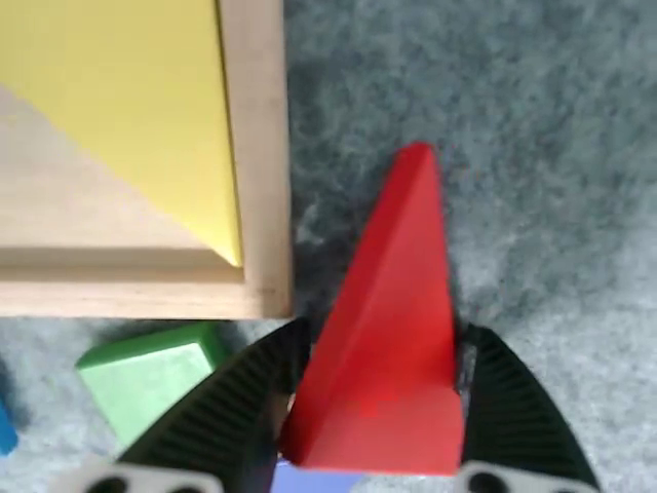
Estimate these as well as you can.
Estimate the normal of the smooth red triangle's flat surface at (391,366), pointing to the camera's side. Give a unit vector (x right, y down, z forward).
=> [0.53, 0.24, -0.82]
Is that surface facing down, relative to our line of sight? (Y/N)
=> Y
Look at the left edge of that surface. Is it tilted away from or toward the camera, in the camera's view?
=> toward
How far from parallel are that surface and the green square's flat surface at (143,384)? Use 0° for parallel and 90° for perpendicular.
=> 35 degrees
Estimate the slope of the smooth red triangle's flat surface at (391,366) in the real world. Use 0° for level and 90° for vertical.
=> 35 degrees
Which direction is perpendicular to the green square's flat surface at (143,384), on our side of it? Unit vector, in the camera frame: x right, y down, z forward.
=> [-0.04, 0.40, -0.91]
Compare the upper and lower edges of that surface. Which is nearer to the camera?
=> upper
